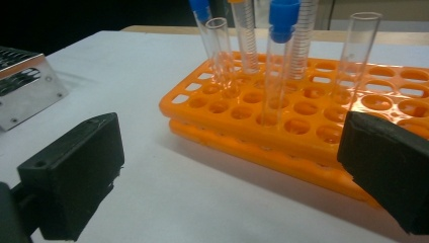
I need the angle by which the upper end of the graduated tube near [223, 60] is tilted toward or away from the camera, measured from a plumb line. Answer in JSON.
{"direction": "toward", "degrees": 11}
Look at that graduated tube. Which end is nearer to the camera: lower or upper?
upper
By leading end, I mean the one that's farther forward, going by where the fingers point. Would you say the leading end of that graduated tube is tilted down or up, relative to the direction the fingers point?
down
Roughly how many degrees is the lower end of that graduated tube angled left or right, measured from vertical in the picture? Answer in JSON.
{"direction": "right", "degrees": 13}
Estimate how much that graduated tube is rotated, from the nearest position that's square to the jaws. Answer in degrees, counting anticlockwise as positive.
16
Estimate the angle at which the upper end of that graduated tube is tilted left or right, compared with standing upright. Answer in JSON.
{"direction": "left", "degrees": 3}
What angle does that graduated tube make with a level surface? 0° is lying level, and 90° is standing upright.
78 deg
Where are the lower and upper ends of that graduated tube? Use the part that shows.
[231, 98] and [213, 18]
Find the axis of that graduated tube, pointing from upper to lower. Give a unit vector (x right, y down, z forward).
(0.21, 0.60, 0.77)
